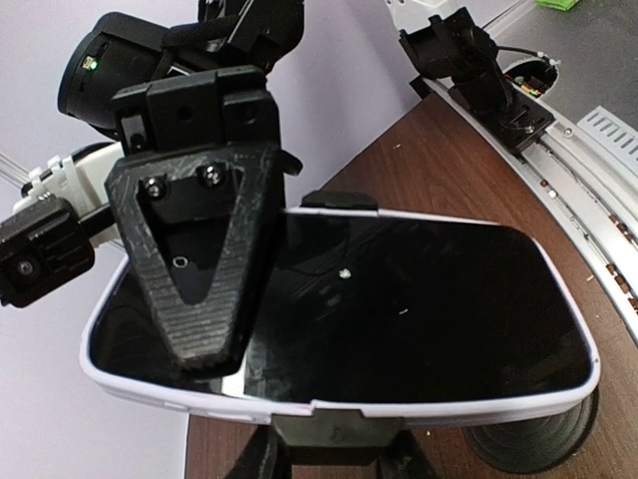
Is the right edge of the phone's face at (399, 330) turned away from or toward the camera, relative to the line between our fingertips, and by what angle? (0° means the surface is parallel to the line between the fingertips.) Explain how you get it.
Normal (right, down, forward): x=0.02, y=-0.73, z=-0.69
Line between the fingertips: x=1.00, y=0.00, z=-0.04
Result: away from the camera by 2°
